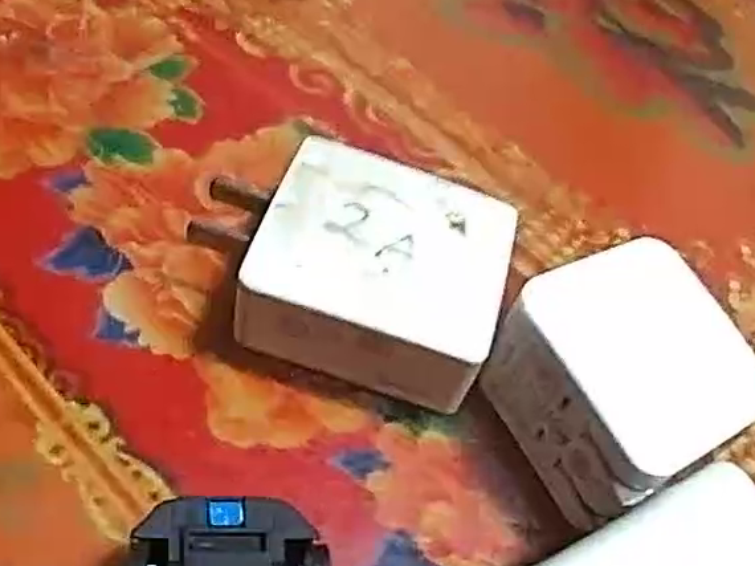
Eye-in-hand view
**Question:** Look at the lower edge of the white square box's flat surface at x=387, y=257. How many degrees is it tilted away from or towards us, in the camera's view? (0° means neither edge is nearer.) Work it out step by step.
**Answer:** Normal (right, down, forward): (0.19, -0.63, -0.75)
Result: towards by 42 deg

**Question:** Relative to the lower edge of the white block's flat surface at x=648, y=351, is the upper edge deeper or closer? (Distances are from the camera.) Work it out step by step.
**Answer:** Normal (right, down, forward): (0.21, -0.61, -0.77)
Result: deeper

